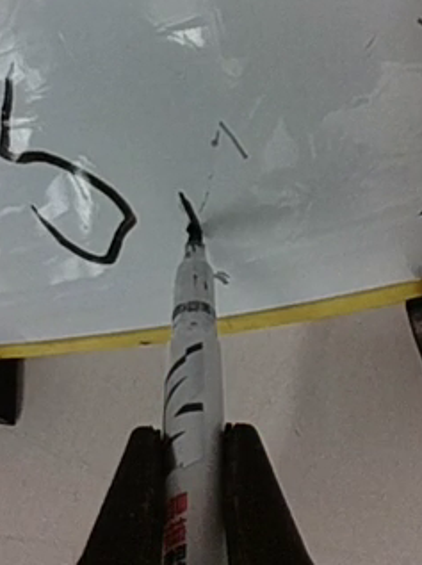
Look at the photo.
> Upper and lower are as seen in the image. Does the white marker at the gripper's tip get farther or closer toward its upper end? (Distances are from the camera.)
farther
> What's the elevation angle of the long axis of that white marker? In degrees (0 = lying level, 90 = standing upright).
35 degrees
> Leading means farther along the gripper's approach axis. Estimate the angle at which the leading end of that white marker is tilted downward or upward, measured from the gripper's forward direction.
0 degrees
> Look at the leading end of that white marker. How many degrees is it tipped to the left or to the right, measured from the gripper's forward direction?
0 degrees
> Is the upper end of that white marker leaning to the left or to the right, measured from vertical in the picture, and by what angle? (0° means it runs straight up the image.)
0 degrees
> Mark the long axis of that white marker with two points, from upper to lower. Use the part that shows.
(194, 195) and (193, 564)
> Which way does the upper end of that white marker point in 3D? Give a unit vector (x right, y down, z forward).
[-0.02, -0.63, 0.77]
